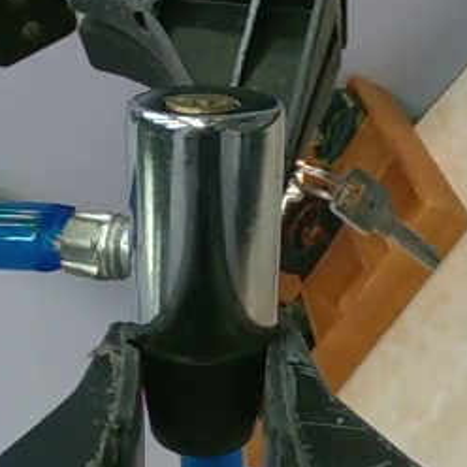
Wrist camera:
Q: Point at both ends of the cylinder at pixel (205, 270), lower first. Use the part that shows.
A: (200, 456) and (209, 87)
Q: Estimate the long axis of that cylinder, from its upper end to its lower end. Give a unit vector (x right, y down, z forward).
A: x=-0.04, y=0.92, z=0.39
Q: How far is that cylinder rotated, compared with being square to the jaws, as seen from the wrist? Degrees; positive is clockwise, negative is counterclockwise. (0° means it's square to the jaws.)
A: 1
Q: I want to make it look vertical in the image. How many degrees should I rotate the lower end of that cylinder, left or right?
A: turn it 1 degree right
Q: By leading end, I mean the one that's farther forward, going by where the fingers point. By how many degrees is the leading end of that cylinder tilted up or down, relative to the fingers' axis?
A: 64 degrees up
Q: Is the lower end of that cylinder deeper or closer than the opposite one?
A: deeper
